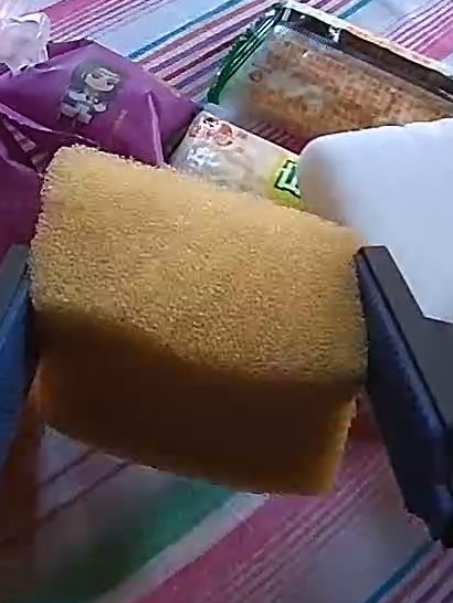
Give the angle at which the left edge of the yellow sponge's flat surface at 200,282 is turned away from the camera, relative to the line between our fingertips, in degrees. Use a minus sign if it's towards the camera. -2
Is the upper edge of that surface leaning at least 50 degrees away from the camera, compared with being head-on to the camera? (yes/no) No.
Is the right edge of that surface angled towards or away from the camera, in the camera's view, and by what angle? Away from the camera by 4 degrees.
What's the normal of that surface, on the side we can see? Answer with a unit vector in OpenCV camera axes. [0.09, -0.52, -0.85]
